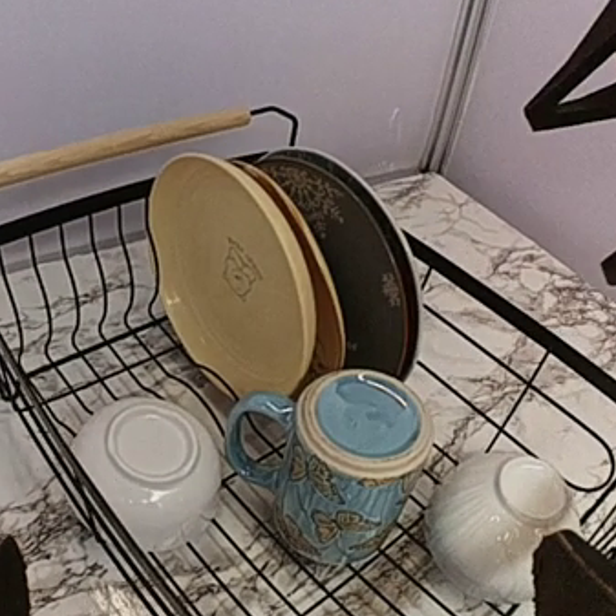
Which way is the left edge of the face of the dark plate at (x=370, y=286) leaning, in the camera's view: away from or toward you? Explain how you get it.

Normal (right, down, forward): x=-0.63, y=0.29, z=-0.71
Result: Away.

